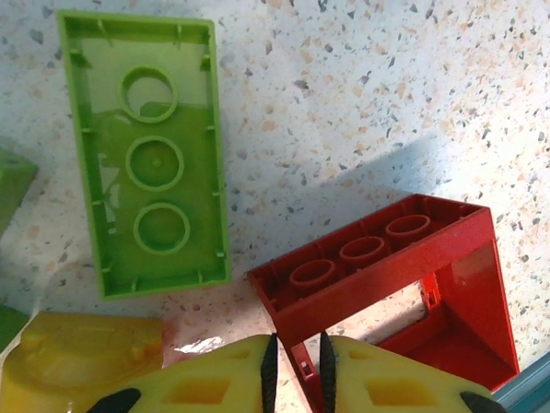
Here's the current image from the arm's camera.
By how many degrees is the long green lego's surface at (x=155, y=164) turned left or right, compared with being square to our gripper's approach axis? right by 18 degrees
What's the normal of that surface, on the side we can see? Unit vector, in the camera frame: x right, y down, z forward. [0.23, 0.13, -0.96]
